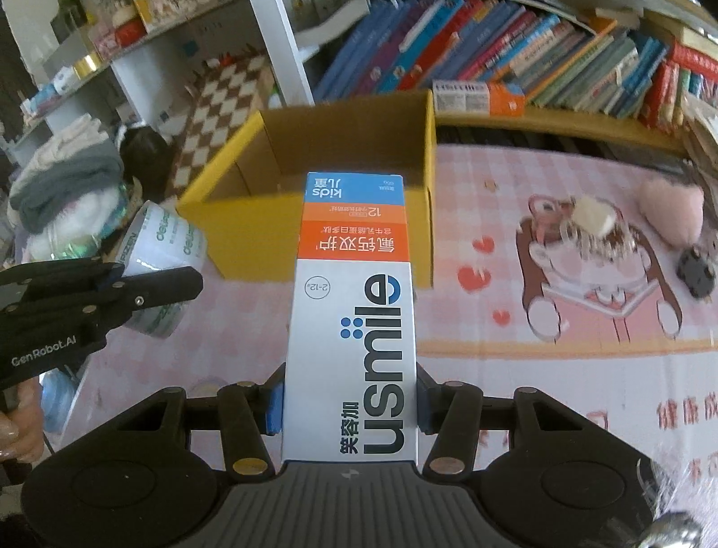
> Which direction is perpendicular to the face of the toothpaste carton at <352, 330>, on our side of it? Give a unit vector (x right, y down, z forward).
x=0.06, y=-0.48, z=-0.87
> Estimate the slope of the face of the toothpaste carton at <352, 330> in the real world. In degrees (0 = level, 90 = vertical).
17°
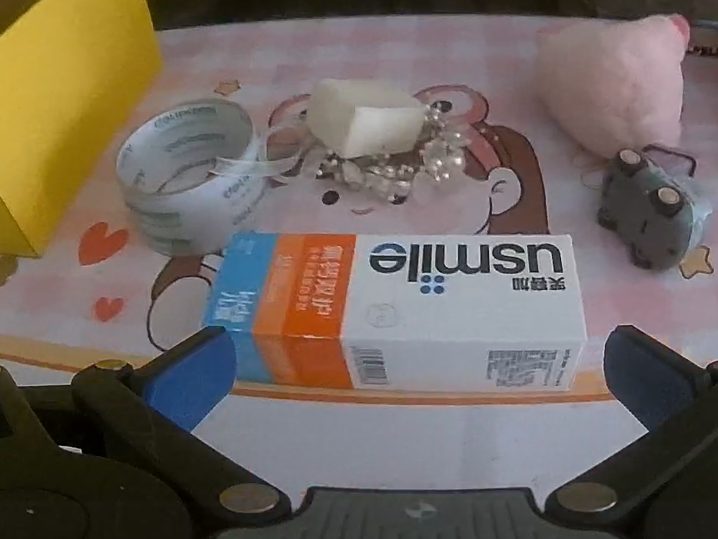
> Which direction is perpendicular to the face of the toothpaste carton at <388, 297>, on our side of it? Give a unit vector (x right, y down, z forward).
x=-0.12, y=-0.62, z=-0.78
